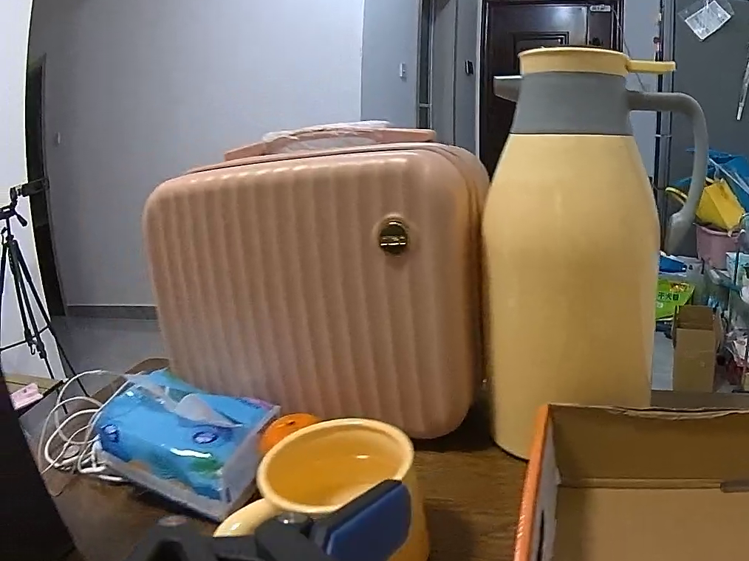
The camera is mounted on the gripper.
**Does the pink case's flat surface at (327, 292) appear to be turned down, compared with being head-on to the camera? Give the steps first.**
Normal (right, down, forward): (-0.35, 0.27, -0.90)
Result: Yes

